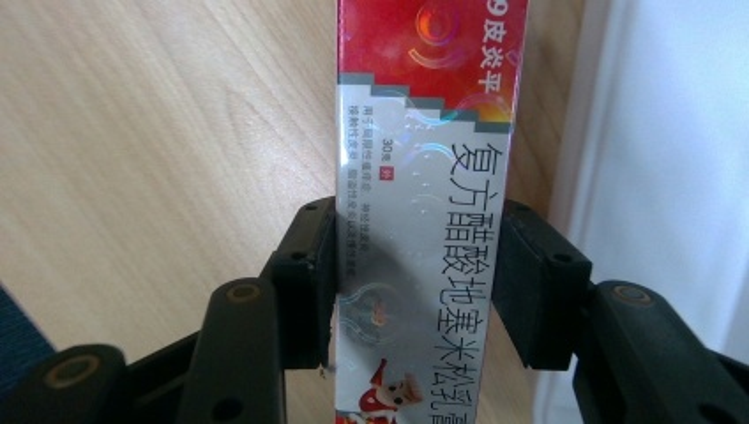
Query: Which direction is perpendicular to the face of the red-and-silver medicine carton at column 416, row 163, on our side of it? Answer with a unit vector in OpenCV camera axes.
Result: (-0.10, 0.24, -0.97)
